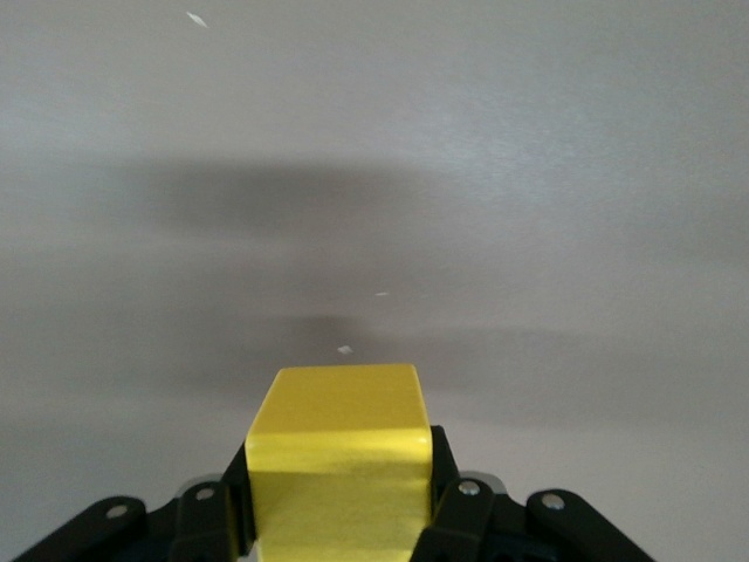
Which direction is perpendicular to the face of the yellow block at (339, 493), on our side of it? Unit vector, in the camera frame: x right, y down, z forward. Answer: (0.03, 0.20, -0.98)
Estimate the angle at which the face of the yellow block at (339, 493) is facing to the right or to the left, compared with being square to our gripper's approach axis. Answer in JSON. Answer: {"direction": "right", "degrees": 1}
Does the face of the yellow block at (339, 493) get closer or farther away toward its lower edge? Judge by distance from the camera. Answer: Farther away.
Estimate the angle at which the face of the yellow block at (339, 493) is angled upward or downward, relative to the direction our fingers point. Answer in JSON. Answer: {"direction": "down", "degrees": 5}
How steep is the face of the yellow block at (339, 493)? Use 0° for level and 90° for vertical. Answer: 5°.
